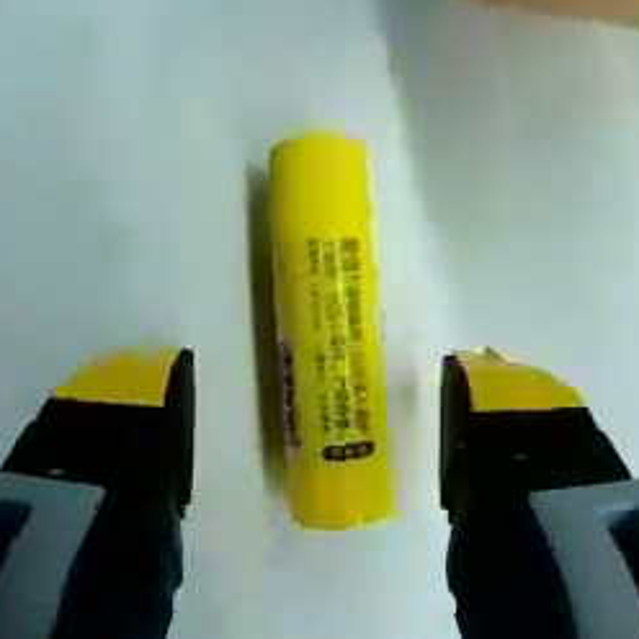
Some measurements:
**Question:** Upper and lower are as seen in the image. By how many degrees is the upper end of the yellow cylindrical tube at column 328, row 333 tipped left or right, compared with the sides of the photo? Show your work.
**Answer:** Ends: upper column 310, row 134; lower column 346, row 528
Result: 5 deg left

